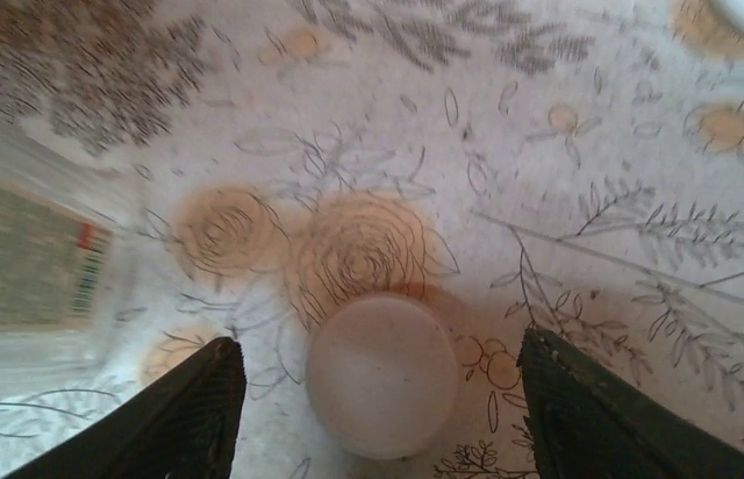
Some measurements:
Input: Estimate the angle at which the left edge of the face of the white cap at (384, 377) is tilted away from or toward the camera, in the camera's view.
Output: Away by 5°
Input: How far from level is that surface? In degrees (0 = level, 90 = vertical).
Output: 4°
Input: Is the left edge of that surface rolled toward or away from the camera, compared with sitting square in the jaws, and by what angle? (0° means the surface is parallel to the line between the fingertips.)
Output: Away by 6°
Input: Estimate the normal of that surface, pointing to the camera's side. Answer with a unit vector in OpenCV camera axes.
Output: (-0.12, -0.23, -0.97)
